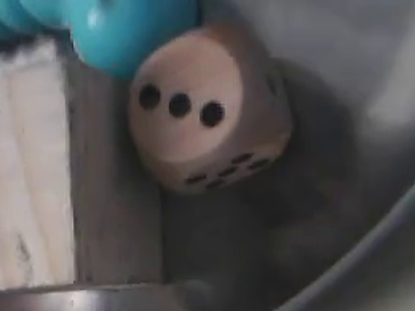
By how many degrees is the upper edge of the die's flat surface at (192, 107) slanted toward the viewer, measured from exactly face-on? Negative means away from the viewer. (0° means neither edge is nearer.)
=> -9
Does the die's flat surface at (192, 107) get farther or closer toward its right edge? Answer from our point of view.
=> closer
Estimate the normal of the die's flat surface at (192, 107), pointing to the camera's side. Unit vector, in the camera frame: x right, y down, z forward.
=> (-0.37, -0.09, -0.92)
